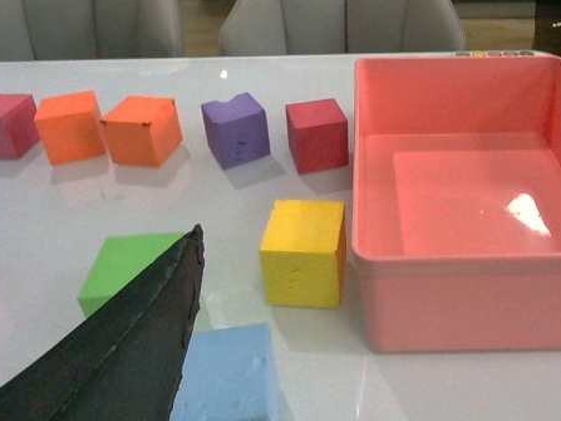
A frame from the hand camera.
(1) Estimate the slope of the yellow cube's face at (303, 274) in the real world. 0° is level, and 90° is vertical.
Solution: 90 degrees
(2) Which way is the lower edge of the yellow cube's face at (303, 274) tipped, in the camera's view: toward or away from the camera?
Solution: away
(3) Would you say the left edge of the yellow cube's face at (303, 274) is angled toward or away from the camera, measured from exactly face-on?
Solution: away
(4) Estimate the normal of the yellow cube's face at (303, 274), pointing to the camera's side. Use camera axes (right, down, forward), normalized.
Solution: (-0.21, 0.64, -0.74)
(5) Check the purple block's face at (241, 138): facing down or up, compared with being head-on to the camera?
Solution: down
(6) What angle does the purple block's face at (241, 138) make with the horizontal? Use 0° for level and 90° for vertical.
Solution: 89 degrees
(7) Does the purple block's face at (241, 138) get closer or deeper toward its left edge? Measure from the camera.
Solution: closer
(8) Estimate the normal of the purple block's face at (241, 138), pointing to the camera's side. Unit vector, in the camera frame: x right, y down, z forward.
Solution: (0.40, 0.57, -0.72)
